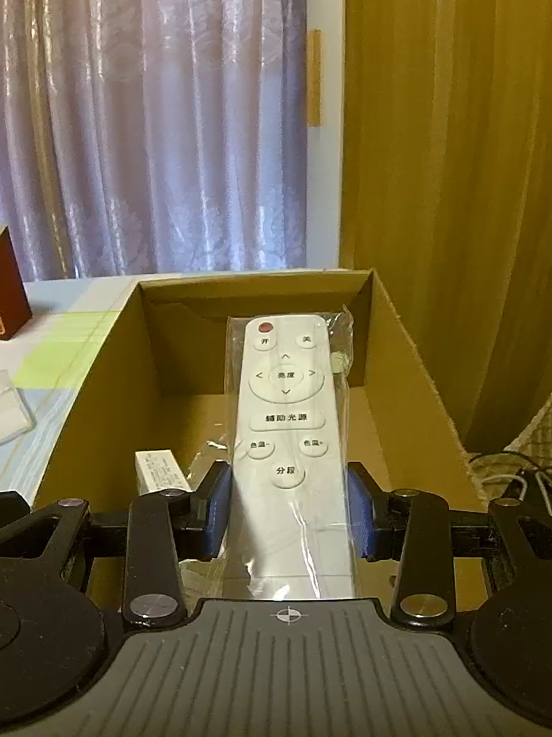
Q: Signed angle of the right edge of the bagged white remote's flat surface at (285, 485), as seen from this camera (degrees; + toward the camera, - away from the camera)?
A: 7
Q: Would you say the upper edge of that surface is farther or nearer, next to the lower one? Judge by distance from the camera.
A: Farther.
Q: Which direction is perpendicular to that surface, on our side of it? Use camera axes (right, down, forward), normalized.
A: [-0.11, -0.71, -0.70]
